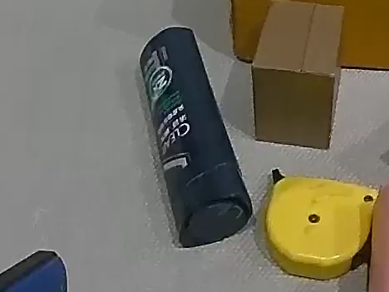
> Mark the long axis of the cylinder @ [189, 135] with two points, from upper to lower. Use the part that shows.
[162, 29] and [218, 241]
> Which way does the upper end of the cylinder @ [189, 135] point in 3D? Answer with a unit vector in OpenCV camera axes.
(-0.20, -0.76, 0.62)
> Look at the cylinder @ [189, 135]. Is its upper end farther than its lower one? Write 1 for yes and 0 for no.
1
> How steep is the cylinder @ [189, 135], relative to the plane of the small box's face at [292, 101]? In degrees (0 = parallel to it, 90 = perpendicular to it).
63 degrees.
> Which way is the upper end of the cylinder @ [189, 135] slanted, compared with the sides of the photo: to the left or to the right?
Left.
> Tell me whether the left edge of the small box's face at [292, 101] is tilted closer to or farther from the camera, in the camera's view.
Farther.
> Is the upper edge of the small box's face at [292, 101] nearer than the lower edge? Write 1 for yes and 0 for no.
1
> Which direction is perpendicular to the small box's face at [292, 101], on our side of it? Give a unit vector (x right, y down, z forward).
(-0.26, 0.72, -0.64)
